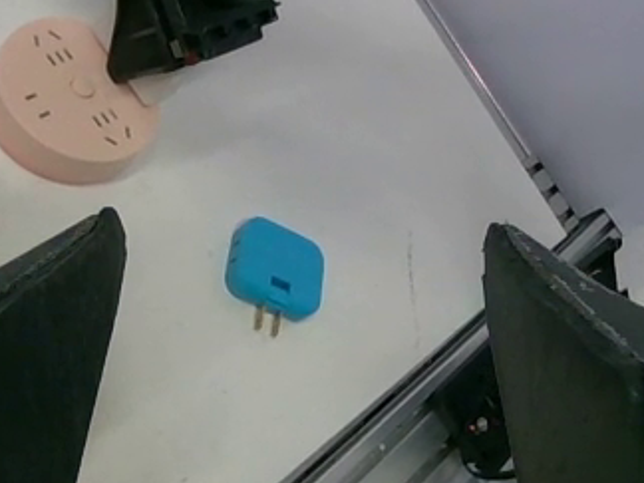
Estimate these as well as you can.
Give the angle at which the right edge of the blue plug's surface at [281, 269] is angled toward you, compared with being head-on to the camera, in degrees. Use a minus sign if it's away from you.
-36
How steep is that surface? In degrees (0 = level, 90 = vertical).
2 deg
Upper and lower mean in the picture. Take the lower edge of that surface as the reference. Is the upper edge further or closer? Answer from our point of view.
further
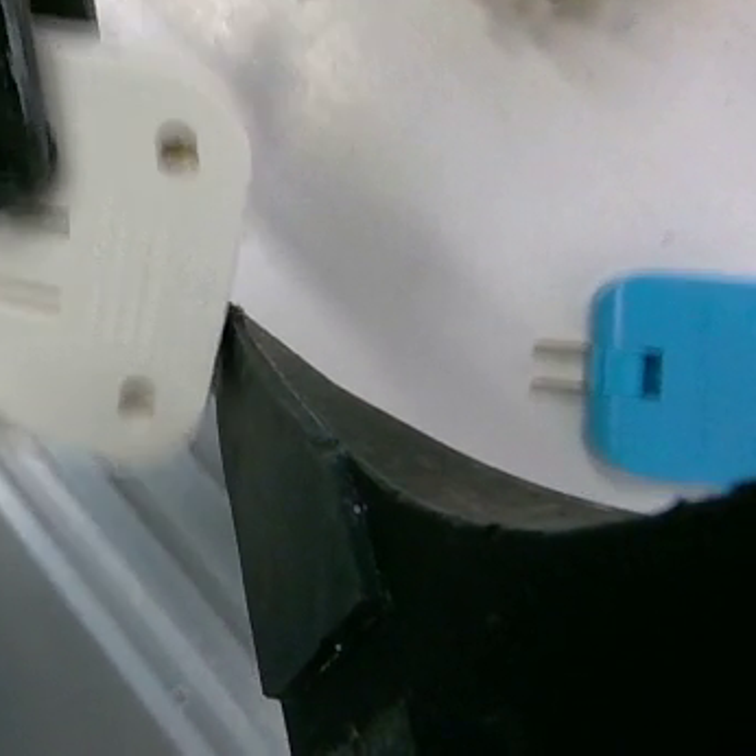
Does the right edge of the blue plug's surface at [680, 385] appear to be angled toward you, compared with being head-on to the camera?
no
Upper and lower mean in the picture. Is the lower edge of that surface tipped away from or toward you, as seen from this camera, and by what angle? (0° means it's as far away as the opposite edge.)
away from me by 2 deg
